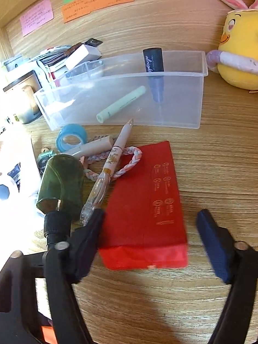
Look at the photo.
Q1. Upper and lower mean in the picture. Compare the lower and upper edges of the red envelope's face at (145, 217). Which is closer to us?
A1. the lower edge

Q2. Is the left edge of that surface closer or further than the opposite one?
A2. further

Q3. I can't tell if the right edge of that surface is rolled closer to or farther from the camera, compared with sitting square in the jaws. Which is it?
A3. closer to the camera

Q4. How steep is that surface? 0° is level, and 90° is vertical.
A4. 17 degrees

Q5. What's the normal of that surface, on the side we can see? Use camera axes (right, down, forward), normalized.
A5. [-0.26, -0.83, -0.49]

